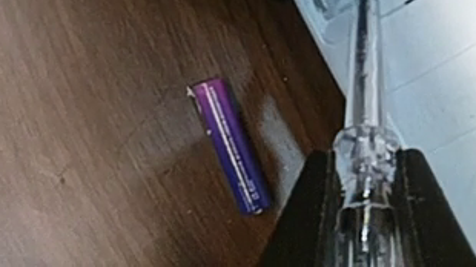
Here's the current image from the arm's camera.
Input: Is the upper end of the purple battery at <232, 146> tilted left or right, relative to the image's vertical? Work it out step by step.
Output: Ends: upper <206, 80>; lower <261, 212>
Result: Left.
